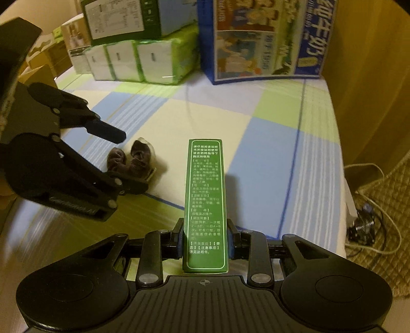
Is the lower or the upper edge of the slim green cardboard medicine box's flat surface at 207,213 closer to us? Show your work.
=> Normal (right, down, forward): (0.00, -0.57, -0.82)
Result: Lower
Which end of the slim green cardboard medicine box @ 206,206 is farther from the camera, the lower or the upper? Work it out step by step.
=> Ends: upper 207,139; lower 204,273
Axis, lower to upper (right, down, forward): (0.02, -0.82, 0.57)
Result: Upper
